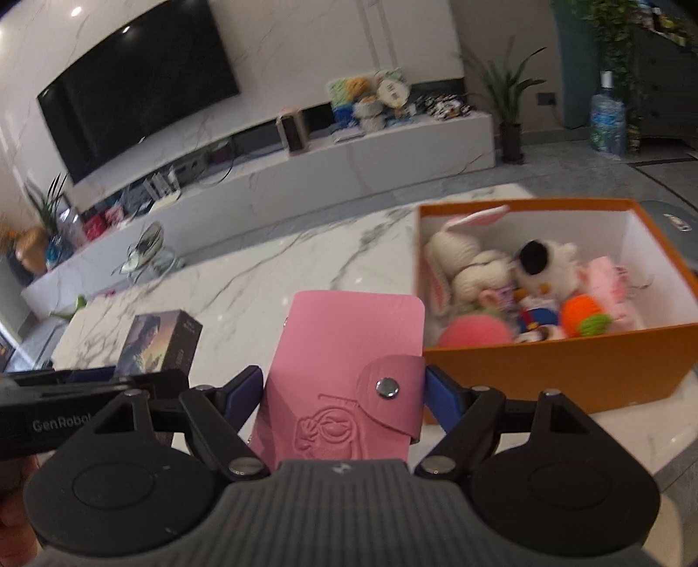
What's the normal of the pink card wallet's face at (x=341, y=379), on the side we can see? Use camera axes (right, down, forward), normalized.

x=-0.15, y=-0.60, z=-0.79

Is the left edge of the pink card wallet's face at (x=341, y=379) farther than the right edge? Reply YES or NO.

YES

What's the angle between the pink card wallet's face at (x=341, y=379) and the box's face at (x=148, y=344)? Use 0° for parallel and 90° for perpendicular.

10°

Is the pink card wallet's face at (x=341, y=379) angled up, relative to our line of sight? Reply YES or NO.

YES

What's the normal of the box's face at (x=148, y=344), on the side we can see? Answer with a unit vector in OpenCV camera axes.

x=-0.32, y=-0.57, z=-0.75

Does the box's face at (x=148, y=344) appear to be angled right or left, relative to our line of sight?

left

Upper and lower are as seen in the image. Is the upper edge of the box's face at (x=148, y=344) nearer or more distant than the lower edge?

more distant

